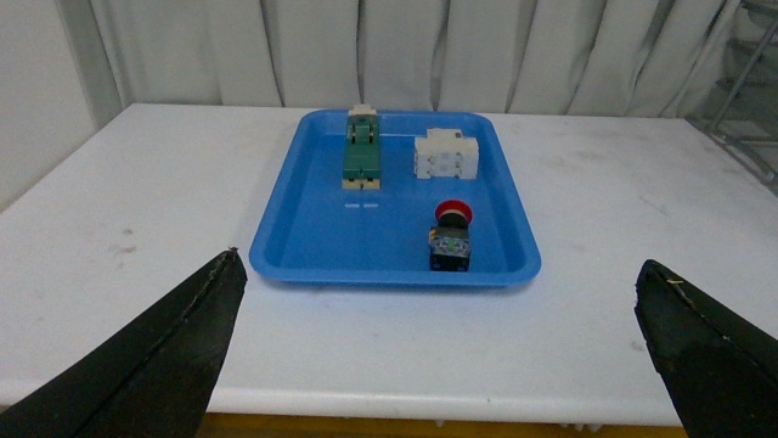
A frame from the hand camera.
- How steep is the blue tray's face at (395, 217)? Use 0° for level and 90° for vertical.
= 0 degrees.
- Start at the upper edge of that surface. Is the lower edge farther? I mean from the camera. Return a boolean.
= False
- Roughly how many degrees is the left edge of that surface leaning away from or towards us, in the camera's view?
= 2 degrees towards us.
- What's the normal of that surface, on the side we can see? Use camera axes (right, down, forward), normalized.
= x=0.02, y=-0.78, z=-0.63
